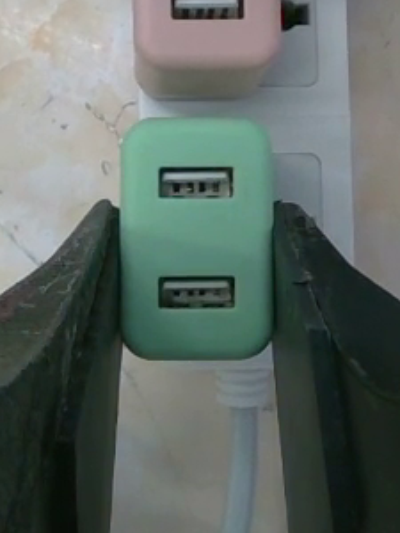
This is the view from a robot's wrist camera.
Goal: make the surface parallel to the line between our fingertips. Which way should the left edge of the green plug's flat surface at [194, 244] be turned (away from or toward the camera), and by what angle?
Turn it 2° away from the camera

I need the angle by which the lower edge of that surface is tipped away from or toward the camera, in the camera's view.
8° away from the camera

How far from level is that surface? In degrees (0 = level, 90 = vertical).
2°

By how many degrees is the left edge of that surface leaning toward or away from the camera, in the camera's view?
0°

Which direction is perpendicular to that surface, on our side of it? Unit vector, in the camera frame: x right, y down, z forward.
[0.01, 0.16, -0.99]

